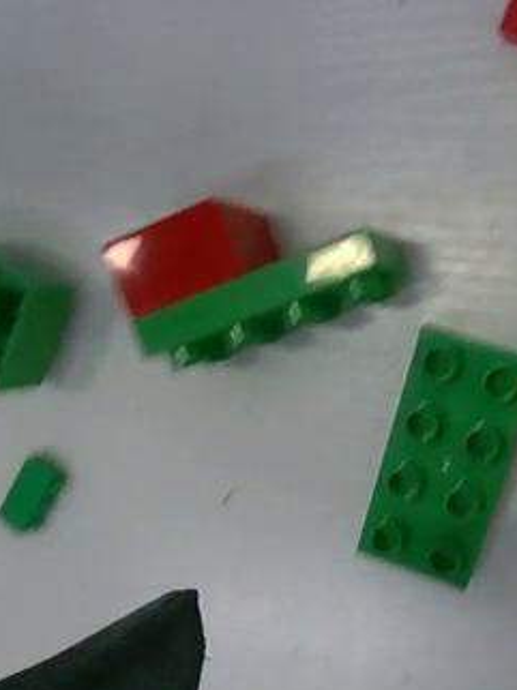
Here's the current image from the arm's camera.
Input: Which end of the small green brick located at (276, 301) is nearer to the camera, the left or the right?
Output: The right end.
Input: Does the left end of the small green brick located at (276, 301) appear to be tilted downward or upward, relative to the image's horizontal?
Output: Downward.
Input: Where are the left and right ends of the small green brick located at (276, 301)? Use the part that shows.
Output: (145, 355) and (404, 249)
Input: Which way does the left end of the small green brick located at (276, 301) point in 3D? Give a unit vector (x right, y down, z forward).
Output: (-0.85, 0.35, 0.40)
